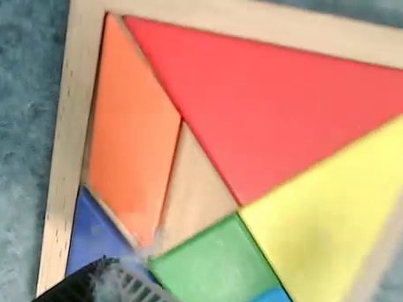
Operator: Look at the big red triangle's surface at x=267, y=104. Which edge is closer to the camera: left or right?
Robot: The left edge
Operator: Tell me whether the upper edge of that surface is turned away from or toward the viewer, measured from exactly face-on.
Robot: Toward the viewer
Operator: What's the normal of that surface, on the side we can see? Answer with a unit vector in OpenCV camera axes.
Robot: [0.21, 0.24, -0.95]
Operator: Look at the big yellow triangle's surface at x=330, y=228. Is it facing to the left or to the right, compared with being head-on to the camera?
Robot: To the right
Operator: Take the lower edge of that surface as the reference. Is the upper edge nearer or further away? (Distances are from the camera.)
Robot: Nearer
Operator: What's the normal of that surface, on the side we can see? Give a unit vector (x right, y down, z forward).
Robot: [0.23, 0.25, -0.94]
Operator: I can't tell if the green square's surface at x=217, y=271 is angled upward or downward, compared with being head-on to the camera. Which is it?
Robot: Downward
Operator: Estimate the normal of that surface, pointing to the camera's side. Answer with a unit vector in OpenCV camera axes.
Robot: [0.22, 0.25, -0.94]
